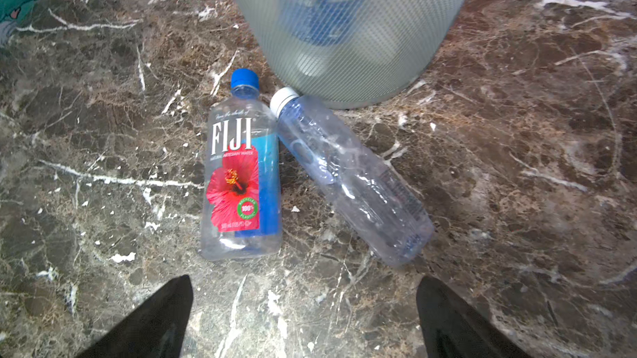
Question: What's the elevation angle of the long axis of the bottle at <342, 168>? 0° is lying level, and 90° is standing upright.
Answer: 0°.

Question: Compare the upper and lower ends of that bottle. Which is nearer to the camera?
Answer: The lower end.

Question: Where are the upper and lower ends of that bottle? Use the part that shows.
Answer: <276, 92> and <416, 254>

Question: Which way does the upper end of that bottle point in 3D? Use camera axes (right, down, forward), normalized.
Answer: (-0.63, -0.74, 0.25)

